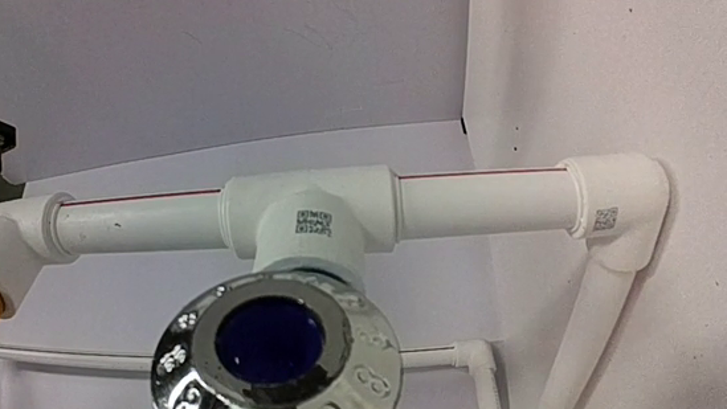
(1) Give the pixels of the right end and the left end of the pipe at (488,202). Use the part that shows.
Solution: (577,196) and (399,209)
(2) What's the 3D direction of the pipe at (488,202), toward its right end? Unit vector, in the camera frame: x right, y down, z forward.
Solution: [1.00, -0.08, 0.04]
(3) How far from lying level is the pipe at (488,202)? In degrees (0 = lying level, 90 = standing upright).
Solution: 86 degrees.
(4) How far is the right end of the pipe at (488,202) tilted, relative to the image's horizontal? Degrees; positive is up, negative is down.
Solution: 4
